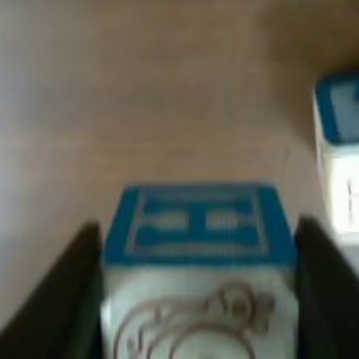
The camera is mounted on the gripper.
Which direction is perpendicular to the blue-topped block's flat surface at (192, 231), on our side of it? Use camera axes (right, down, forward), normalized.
(-0.02, -0.89, -0.45)
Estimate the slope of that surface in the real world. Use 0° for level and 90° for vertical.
73 degrees
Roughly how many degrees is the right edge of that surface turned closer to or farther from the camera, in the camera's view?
closer by 1 degree
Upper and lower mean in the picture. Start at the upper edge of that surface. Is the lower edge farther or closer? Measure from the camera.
closer
